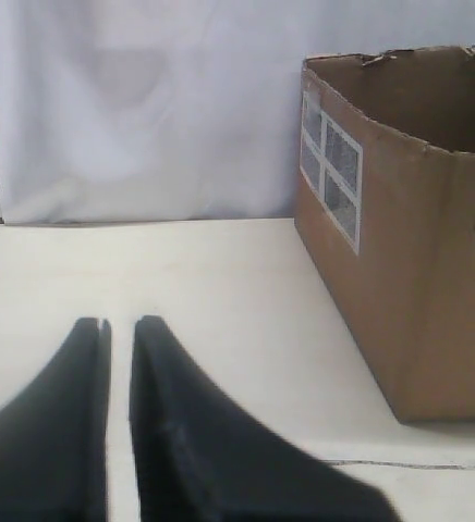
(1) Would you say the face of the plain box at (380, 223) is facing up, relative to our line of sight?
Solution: no
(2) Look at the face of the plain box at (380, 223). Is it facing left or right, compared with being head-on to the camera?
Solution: left
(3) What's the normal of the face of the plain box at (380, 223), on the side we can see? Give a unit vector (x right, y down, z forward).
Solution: [-0.99, 0.08, -0.11]
